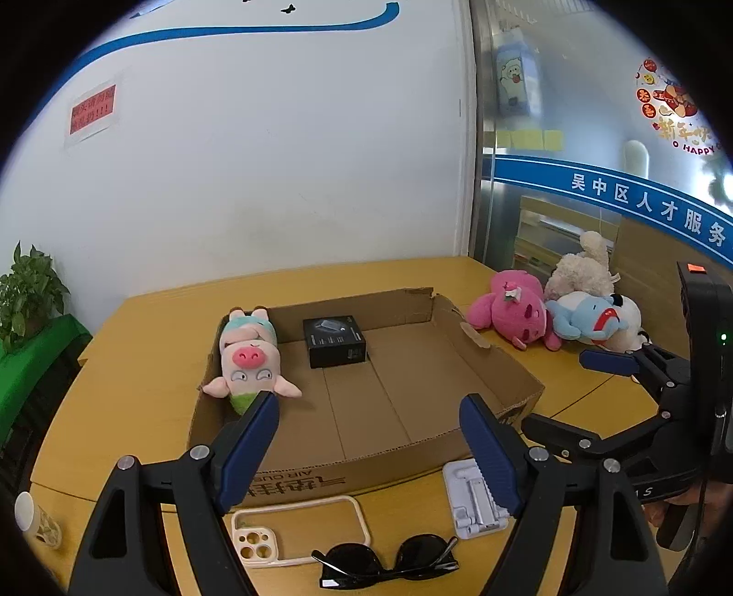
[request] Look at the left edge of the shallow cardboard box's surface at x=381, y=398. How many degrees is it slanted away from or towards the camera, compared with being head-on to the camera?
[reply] 3° towards
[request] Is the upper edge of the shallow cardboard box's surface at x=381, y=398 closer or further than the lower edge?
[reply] further
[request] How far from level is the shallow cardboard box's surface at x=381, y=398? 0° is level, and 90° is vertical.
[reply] 0°
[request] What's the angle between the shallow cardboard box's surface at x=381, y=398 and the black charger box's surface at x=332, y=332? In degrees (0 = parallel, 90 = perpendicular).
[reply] 3°
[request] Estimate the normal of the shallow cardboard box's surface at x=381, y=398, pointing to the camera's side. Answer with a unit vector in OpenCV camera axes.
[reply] [0.01, -0.90, -0.43]
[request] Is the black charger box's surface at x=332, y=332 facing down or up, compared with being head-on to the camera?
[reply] up
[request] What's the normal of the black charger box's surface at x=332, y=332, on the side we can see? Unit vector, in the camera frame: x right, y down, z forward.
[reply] [0.07, -0.90, -0.43]
